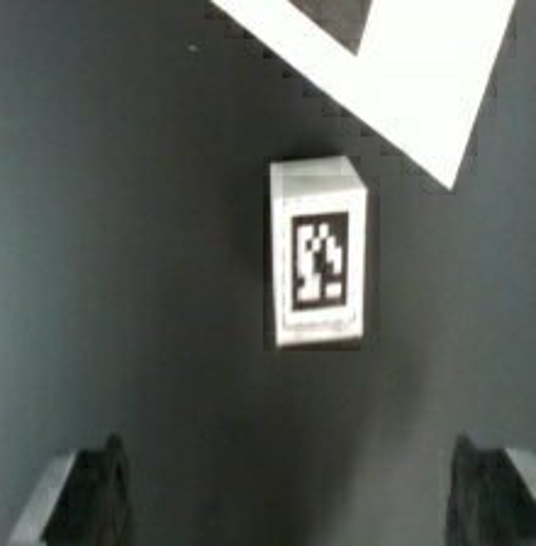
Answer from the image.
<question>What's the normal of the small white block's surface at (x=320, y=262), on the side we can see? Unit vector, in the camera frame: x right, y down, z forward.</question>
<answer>(0.04, 0.35, -0.94)</answer>
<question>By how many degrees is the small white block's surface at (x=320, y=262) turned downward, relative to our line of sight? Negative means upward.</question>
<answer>20</answer>
